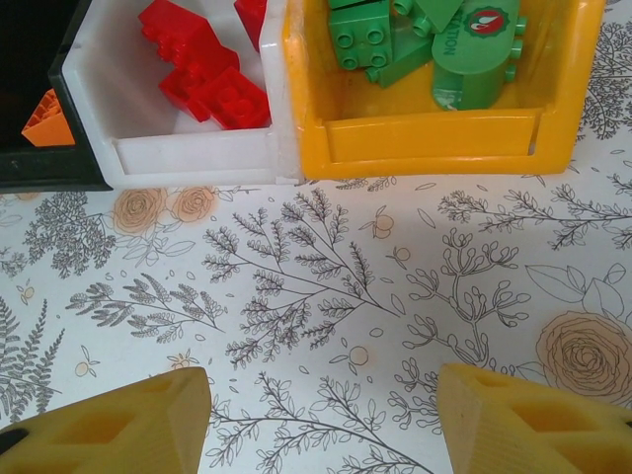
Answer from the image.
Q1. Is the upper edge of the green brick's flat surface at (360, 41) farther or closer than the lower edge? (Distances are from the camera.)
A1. Closer

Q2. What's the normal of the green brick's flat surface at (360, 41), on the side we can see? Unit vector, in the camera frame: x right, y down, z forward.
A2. (-0.13, 0.90, -0.41)

